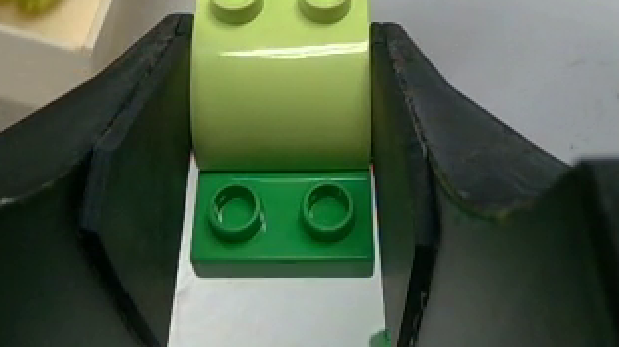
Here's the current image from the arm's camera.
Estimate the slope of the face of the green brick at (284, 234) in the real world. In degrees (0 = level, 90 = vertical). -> 17 deg
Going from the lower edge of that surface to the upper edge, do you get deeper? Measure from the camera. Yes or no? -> Yes
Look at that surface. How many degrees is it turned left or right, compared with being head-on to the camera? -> 4 deg left
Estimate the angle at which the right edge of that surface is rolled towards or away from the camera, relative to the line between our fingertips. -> 2 deg towards the camera
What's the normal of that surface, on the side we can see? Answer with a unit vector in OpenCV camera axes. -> x=-0.04, y=-0.29, z=-0.96
